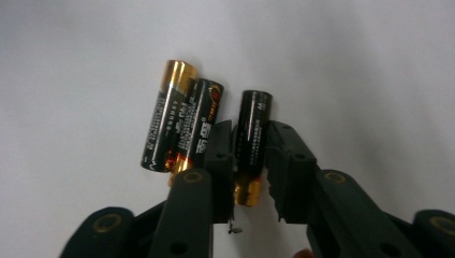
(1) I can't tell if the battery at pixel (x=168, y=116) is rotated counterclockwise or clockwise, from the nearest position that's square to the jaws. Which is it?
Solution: CW
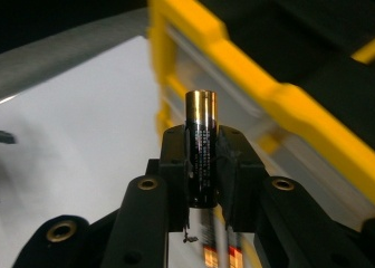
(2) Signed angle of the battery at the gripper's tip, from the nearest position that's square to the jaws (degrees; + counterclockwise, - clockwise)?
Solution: 1
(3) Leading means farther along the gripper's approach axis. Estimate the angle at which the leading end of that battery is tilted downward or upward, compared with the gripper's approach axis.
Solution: up by 73 degrees
